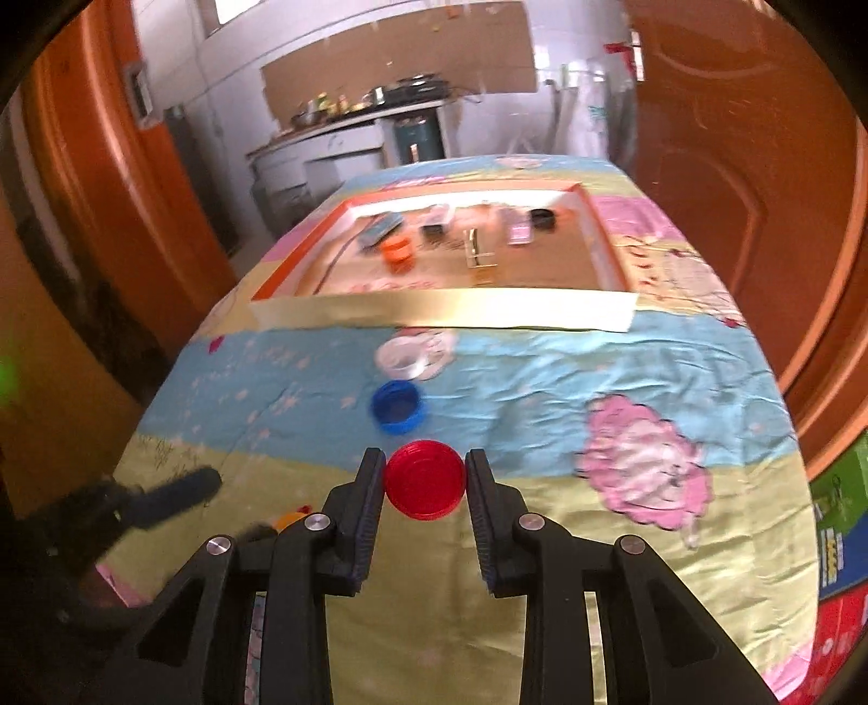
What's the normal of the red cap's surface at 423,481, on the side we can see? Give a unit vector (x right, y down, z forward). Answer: (-0.15, -0.41, -0.90)
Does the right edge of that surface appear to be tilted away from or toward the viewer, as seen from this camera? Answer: Toward the viewer.
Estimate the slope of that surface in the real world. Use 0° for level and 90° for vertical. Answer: 20°.
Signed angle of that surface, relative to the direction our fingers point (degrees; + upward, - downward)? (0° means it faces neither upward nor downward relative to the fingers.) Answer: 36
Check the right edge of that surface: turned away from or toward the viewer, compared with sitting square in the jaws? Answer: Toward the viewer.
